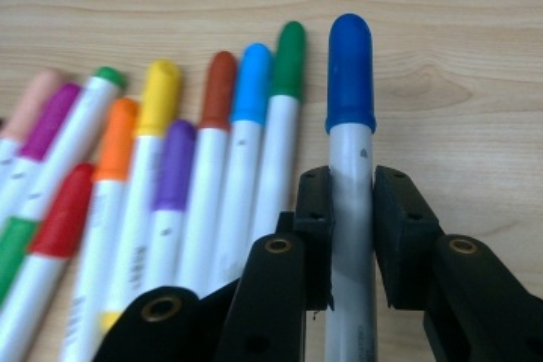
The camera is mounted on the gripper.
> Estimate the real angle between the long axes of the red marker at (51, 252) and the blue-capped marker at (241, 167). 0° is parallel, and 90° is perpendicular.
9°
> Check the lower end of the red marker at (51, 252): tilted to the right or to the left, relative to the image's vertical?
Left
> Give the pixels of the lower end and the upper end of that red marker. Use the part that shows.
(4, 361) and (86, 163)
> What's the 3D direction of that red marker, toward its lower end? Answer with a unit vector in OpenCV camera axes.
(-0.24, 0.95, -0.20)
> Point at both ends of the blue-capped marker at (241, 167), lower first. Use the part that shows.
(226, 291) and (257, 43)
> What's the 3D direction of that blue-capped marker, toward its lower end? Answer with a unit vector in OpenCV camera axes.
(-0.09, 0.96, -0.25)
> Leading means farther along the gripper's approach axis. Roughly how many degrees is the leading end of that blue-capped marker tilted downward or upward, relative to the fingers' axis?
57° up
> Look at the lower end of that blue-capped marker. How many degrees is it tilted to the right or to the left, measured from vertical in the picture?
7° left
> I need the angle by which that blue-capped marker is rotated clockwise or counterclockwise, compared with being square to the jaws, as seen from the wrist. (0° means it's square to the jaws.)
4° CW
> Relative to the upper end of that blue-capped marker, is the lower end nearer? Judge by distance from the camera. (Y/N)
Y
